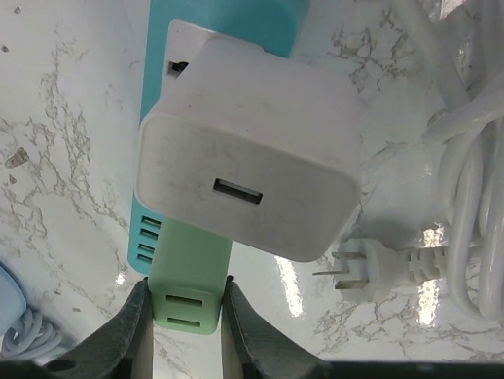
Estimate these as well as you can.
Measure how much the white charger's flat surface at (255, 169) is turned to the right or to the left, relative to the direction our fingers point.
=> To the left by 15°
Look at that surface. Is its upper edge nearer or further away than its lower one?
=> Nearer
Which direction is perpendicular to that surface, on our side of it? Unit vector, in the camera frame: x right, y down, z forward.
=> x=-0.13, y=0.55, z=-0.83
